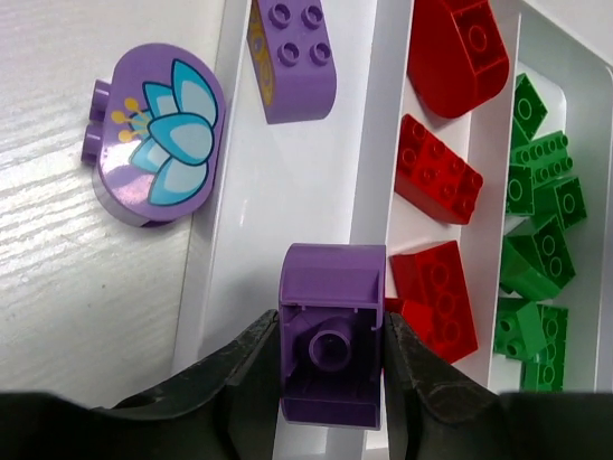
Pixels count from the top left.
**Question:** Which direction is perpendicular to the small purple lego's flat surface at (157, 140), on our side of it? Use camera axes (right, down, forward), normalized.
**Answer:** (0.45, -0.09, -0.89)

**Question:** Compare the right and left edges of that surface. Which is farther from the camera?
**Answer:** the right edge

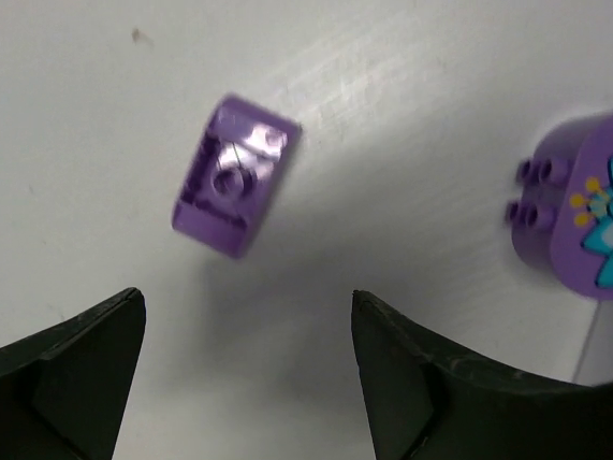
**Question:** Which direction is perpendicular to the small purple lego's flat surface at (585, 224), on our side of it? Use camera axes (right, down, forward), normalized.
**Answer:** (-0.10, 0.16, -0.98)

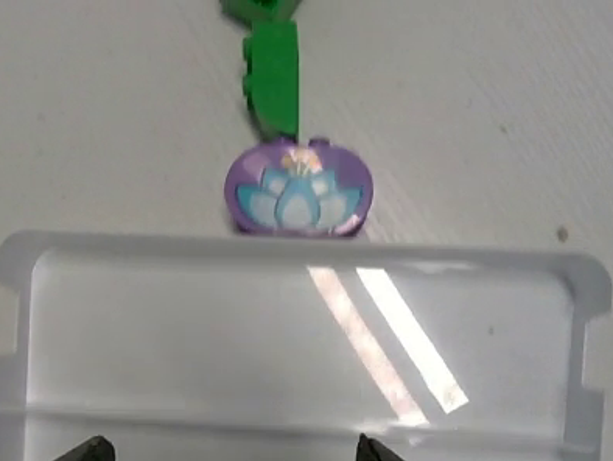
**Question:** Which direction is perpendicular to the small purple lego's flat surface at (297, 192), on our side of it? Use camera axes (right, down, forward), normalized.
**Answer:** (-0.01, -0.21, -0.98)

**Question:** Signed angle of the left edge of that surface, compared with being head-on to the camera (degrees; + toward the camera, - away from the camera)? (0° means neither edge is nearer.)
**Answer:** -2

